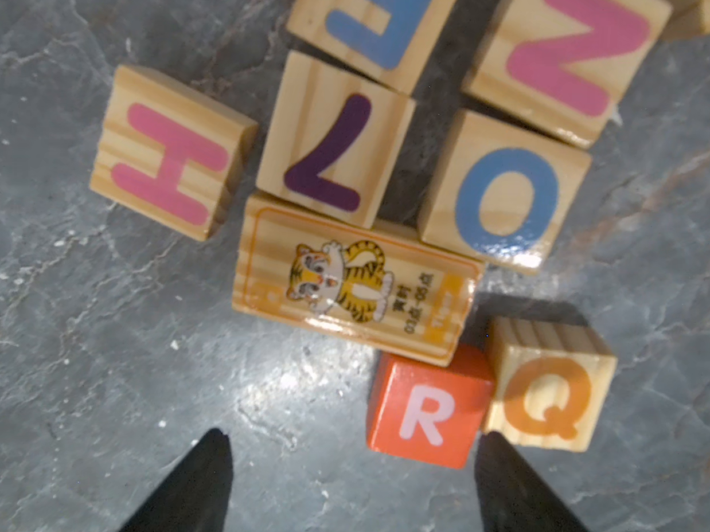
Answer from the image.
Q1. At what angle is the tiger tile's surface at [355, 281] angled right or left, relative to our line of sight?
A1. 3° left

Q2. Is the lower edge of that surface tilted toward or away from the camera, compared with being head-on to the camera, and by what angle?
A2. 25° away

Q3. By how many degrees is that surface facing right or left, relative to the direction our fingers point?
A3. 2° left

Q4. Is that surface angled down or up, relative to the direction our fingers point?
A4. Up

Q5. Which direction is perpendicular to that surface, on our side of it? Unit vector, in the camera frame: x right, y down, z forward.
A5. x=-0.05, y=0.39, z=-0.92

